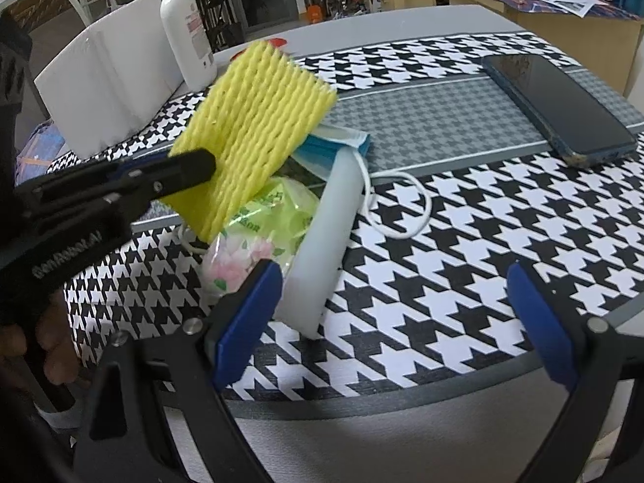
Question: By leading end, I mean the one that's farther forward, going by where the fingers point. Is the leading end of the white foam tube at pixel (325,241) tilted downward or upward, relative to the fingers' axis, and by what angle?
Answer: Up by 34 degrees

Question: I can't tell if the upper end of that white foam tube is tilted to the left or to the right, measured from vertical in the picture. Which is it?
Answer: Right

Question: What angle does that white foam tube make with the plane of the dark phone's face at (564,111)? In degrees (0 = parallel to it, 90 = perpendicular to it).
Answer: 2 degrees

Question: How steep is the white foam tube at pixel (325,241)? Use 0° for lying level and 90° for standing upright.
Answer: 2 degrees

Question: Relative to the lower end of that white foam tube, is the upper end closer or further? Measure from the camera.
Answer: Further

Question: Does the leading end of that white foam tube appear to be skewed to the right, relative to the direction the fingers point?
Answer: Yes

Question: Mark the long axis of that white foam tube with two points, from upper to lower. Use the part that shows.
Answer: (357,150) and (295,333)

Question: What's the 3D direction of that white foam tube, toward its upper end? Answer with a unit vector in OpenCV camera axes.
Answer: (0.30, -0.85, 0.42)

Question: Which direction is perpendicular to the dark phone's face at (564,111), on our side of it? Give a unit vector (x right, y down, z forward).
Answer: (-0.27, -0.54, -0.80)

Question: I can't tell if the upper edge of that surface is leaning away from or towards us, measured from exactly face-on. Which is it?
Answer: Away

